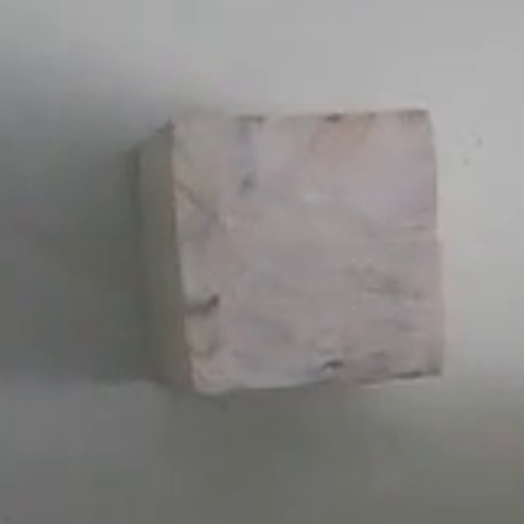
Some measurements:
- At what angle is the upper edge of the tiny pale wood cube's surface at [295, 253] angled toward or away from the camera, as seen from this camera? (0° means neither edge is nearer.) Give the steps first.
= Normal (right, down, forward): (0.24, -0.03, -0.97)
Result: away by 2°
